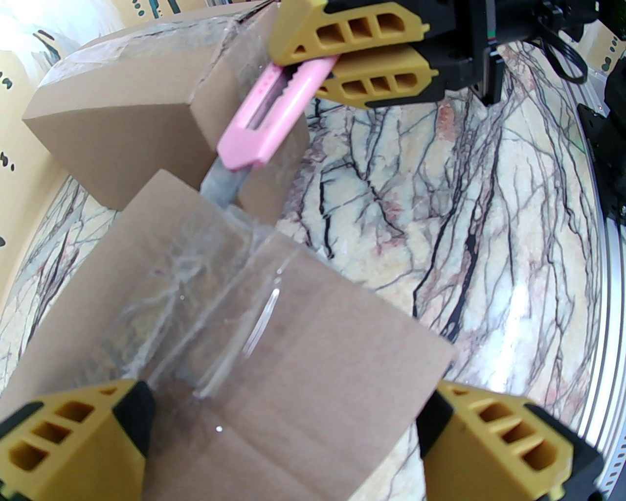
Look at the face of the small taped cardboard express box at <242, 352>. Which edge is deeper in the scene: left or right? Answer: left
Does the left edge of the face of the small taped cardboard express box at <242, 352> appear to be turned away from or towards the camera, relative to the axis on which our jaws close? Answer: away
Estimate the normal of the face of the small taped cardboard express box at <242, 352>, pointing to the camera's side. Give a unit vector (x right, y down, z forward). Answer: x=-0.11, y=-0.38, z=-0.92
